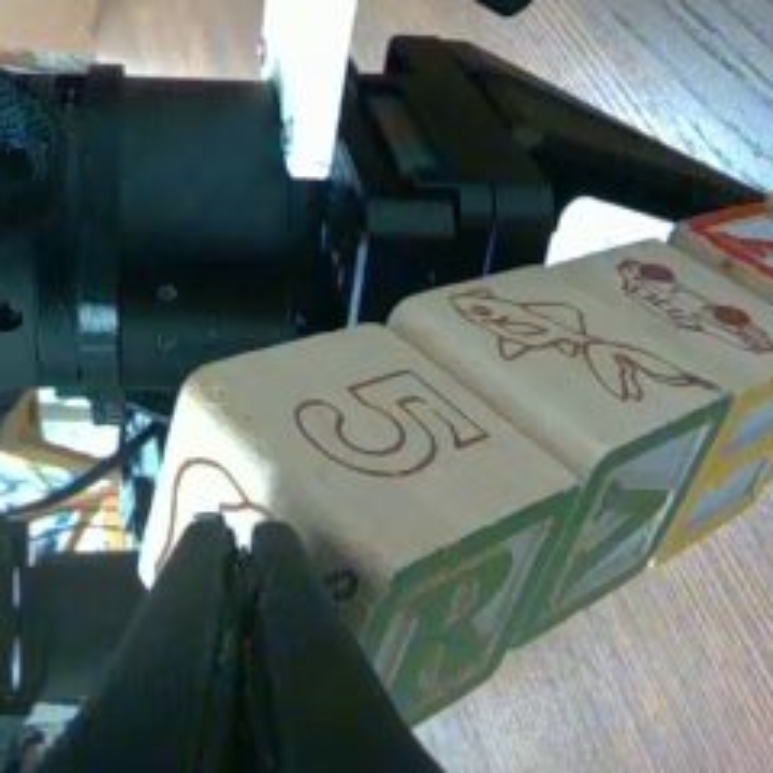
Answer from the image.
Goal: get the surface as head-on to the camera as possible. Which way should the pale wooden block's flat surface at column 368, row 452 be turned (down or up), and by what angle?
Turn it down by 49°.
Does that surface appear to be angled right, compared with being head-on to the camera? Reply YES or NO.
YES
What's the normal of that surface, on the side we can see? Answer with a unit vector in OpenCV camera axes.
(0.28, -0.77, -0.58)
